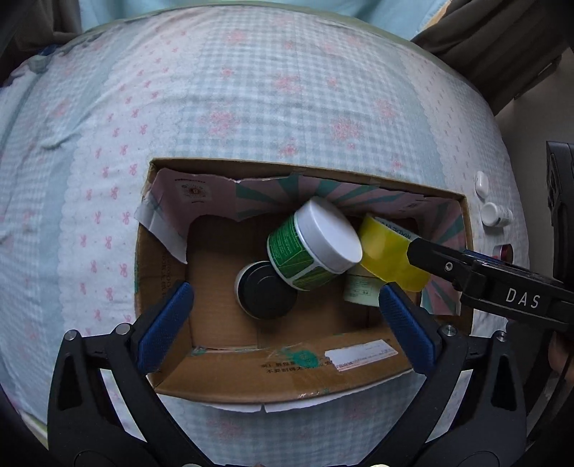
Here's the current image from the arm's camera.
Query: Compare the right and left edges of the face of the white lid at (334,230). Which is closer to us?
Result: Left
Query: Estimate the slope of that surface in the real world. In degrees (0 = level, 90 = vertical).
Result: 32°
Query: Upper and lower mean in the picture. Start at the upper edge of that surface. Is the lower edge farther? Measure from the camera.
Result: No
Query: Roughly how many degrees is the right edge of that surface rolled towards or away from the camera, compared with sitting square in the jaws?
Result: 32° away
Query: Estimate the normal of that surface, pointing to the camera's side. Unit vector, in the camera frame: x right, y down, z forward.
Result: x=0.54, y=-0.45, z=-0.71
